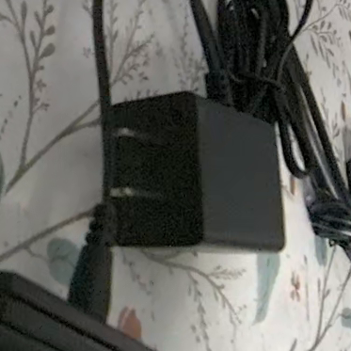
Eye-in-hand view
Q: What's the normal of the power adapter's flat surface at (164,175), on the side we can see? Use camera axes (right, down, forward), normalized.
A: x=-0.35, y=-0.11, z=-0.93
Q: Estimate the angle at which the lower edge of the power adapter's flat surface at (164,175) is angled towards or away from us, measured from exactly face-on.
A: 7° towards
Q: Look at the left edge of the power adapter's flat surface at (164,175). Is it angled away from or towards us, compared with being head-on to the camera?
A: away
